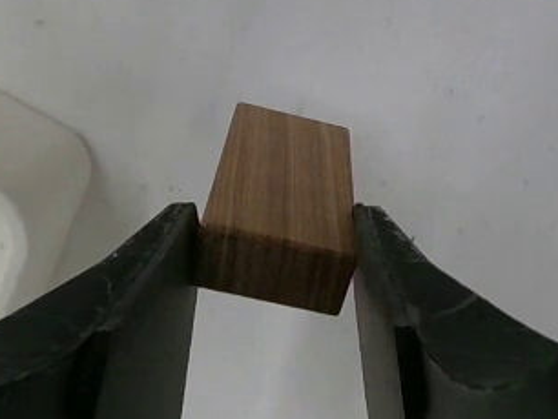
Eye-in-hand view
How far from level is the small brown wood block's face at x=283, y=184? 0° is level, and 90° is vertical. 84°
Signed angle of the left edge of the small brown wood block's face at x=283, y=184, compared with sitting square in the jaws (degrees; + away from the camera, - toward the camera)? -12
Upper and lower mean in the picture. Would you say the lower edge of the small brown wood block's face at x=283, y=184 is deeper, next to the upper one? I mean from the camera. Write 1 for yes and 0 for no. 0
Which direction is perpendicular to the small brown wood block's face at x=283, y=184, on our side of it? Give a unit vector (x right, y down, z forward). [0.19, -0.83, -0.53]
